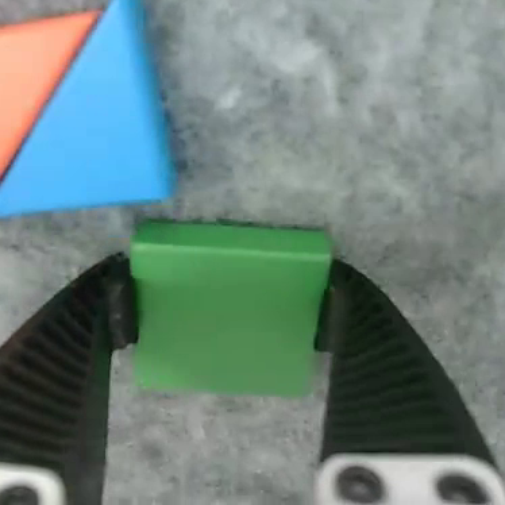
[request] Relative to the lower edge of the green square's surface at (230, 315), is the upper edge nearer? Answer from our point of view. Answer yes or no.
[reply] Yes.
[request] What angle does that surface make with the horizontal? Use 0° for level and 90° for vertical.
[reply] 4°.
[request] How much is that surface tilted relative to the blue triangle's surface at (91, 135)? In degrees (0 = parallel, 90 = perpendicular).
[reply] 4°.
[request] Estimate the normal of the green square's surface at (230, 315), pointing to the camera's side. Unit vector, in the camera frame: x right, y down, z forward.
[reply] [0.00, 0.57, -0.82]
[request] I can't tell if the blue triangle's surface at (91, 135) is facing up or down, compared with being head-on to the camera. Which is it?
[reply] Down.
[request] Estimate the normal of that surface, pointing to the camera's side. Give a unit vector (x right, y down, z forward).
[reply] [0.02, 0.52, -0.86]
